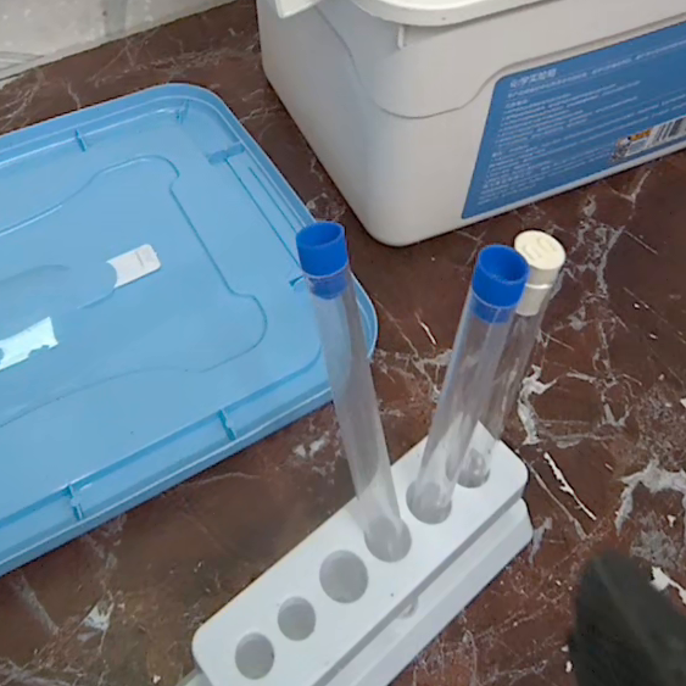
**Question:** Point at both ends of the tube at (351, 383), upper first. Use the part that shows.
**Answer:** (319, 222) and (388, 561)

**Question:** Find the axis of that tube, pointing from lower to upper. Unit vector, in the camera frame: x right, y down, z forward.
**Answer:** (-0.17, -0.79, -0.59)

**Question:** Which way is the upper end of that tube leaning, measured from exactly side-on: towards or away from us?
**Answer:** towards

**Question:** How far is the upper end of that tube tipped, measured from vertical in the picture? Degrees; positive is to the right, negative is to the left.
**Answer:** -11

